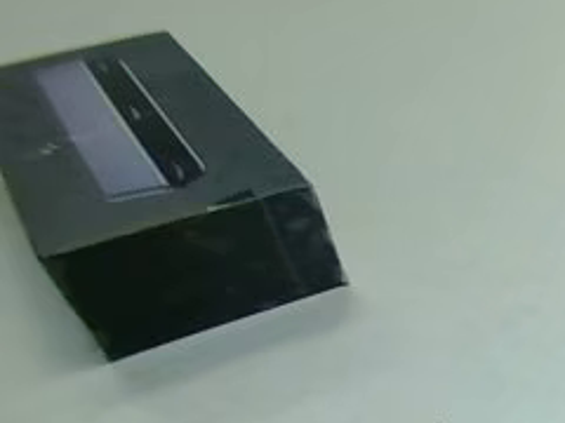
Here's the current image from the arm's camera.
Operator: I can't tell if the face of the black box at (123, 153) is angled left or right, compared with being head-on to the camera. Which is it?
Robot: Left
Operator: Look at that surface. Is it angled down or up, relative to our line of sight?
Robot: Up
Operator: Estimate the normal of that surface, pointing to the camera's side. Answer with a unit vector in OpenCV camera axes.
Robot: (-0.25, -0.85, -0.46)
